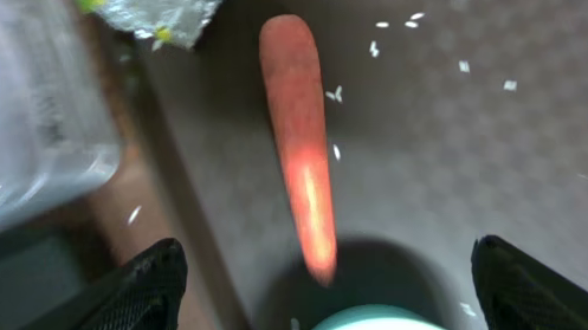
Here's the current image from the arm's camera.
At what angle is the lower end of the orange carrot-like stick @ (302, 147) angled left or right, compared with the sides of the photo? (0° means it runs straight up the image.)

Right by 8°

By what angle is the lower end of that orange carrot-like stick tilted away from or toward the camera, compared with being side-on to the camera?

Away by 6°

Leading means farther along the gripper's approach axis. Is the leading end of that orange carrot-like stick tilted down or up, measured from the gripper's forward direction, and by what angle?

Up by 66°

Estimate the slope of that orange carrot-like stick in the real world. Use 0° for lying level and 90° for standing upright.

7°

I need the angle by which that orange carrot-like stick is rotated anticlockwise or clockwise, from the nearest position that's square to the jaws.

Anticlockwise by 10°

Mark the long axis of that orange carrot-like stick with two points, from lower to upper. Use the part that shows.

(322, 284) and (283, 15)

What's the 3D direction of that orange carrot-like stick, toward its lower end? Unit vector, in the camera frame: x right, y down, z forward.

(0.15, 0.98, 0.14)

